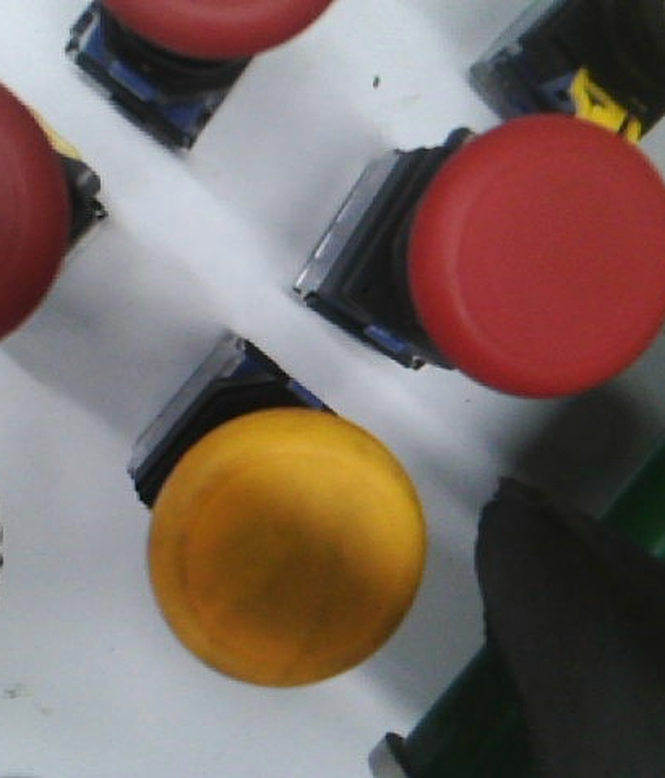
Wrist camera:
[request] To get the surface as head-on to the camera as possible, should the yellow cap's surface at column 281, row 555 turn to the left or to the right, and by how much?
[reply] turn it 11 deg left
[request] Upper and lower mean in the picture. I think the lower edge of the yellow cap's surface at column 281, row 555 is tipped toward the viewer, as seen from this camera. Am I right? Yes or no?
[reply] no
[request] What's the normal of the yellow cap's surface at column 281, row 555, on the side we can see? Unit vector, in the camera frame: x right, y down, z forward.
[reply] (0.25, 0.14, -0.96)
